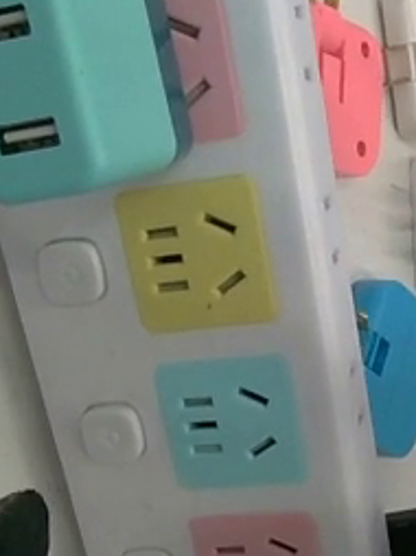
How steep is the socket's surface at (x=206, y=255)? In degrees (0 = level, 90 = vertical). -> 63°
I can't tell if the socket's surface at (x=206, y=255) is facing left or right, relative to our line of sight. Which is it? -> left
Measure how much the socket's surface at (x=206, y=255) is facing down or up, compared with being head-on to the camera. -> down by 17°
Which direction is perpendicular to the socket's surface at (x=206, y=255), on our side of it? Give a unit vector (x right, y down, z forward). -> [-0.27, 0.30, -0.92]
